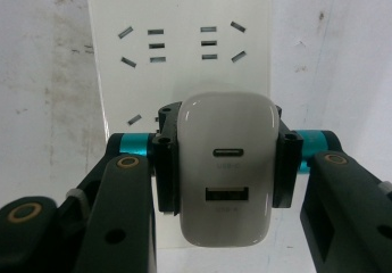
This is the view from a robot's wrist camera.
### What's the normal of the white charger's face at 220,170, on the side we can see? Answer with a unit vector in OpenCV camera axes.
x=-0.02, y=0.22, z=-0.98

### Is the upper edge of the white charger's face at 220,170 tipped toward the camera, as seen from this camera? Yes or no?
yes

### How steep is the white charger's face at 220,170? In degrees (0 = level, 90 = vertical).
2°

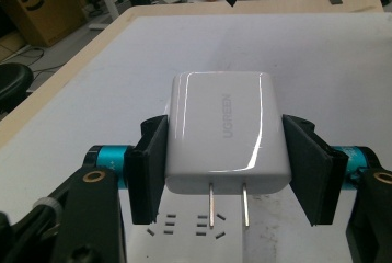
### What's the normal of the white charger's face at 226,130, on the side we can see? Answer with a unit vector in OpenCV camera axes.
x=-0.07, y=-0.50, z=-0.86

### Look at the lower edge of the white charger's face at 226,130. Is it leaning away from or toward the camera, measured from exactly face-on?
toward

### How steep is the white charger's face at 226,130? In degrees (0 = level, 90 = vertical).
13°

